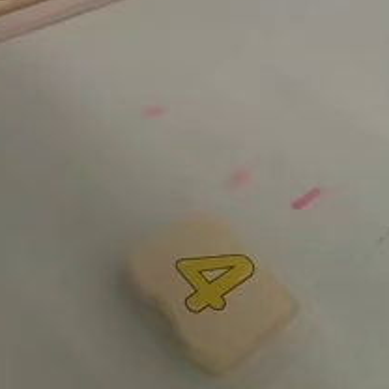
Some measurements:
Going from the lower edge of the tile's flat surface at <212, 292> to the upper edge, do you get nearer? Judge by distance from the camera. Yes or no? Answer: no
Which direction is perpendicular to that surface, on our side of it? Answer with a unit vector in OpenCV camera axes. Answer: (0.10, -0.67, -0.74)
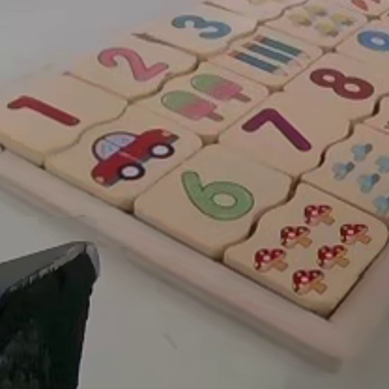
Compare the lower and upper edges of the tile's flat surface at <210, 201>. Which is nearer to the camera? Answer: the lower edge
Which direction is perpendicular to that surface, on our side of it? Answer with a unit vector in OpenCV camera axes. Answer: (0.07, -0.77, -0.64)
